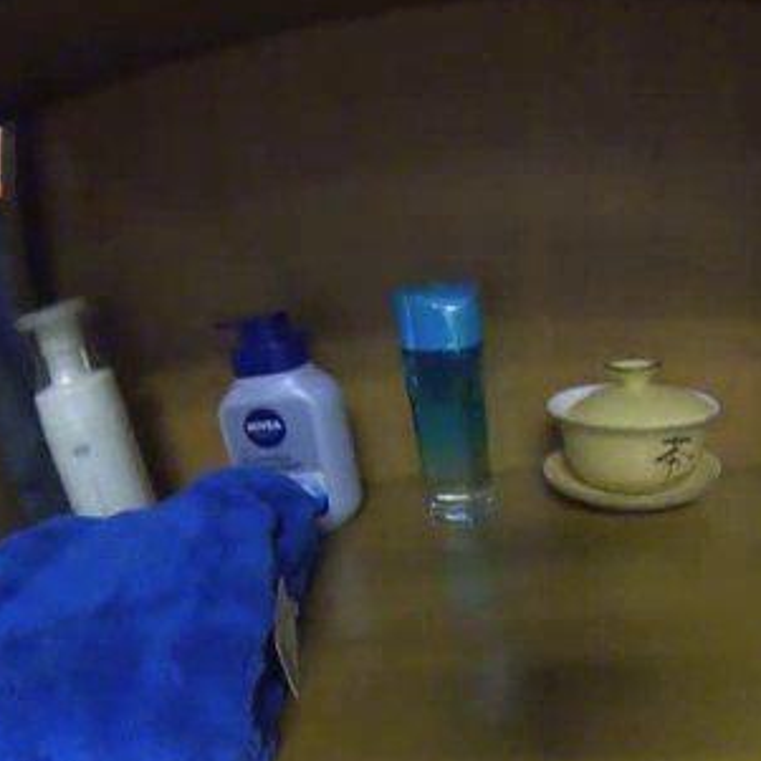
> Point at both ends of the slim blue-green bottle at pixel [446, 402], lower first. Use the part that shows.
[463, 522] and [433, 283]
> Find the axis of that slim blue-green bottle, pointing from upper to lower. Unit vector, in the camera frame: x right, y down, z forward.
(0.16, 0.93, 0.33)
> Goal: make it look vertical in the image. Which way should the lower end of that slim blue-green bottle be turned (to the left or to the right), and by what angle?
Turn it 7° to the left
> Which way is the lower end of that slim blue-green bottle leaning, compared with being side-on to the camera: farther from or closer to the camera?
Farther from the camera
